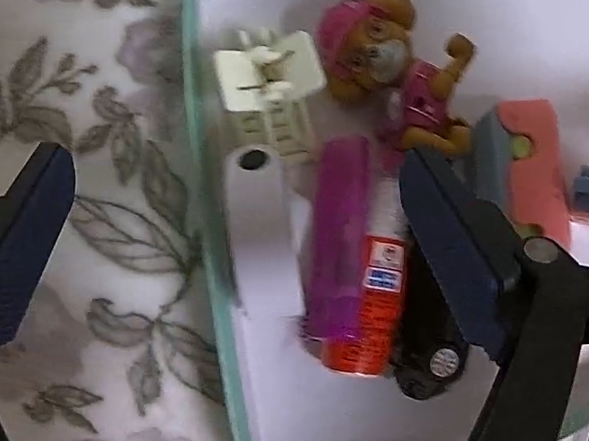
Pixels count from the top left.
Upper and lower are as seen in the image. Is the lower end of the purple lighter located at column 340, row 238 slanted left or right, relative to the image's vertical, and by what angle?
Left by 4 degrees
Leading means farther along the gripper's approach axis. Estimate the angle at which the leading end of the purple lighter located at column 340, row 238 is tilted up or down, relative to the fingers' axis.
Up by 28 degrees
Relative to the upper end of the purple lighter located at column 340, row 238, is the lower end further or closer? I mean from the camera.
Closer
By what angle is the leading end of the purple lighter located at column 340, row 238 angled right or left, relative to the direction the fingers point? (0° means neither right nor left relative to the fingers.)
Right by 11 degrees
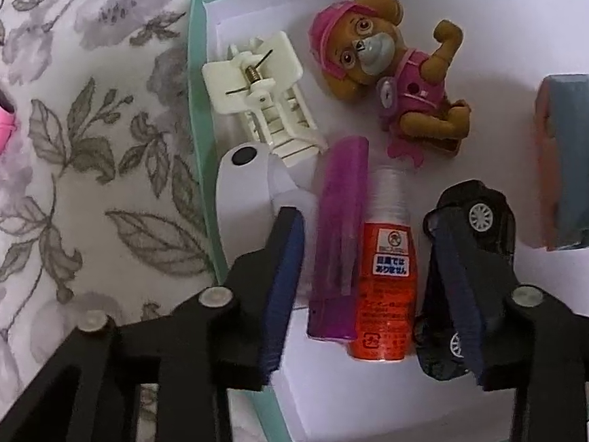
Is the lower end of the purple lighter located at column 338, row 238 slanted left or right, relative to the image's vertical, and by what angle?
Left by 6 degrees
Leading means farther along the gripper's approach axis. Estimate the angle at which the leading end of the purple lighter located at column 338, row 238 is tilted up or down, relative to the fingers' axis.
Up by 40 degrees
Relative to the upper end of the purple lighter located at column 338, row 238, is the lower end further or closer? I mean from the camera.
Closer
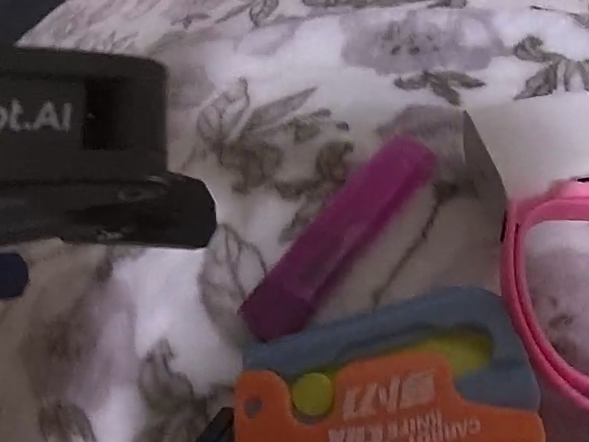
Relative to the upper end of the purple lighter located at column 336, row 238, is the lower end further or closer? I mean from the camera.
Closer
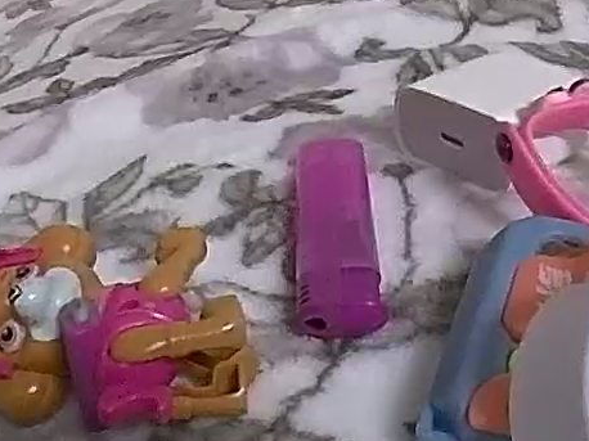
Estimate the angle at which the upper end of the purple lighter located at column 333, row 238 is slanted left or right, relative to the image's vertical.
Left by 4 degrees
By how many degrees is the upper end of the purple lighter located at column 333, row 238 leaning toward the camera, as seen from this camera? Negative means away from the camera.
-54
